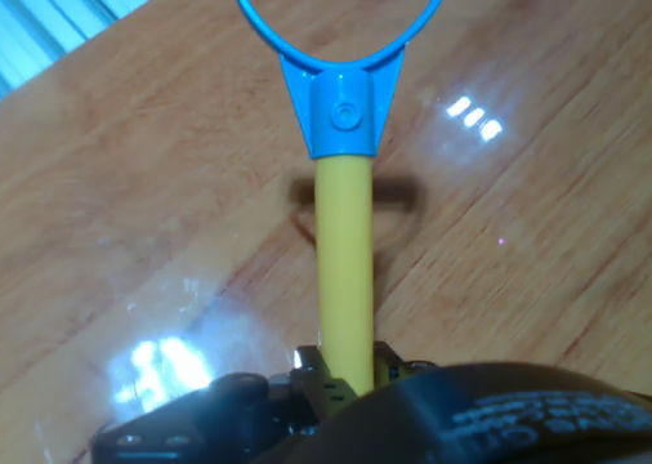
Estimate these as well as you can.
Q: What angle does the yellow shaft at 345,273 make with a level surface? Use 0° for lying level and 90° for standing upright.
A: 16°
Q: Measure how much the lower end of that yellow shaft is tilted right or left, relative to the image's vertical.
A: Right by 1°
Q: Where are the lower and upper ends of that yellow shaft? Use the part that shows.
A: 348,394 and 343,156
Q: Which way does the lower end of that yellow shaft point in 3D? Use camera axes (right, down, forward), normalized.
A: (0.02, 1.00, -0.08)
